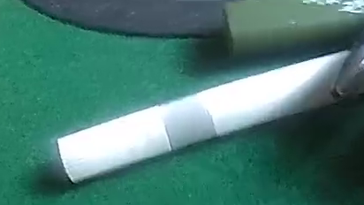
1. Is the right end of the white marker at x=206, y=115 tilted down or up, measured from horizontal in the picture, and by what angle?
Up by 17 degrees.
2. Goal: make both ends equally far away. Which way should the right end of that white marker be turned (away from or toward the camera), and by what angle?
Turn it toward the camera by 4 degrees.
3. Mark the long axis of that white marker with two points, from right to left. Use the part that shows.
x=352, y=73 and x=61, y=163
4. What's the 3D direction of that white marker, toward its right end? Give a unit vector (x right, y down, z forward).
[0.96, -0.29, 0.03]
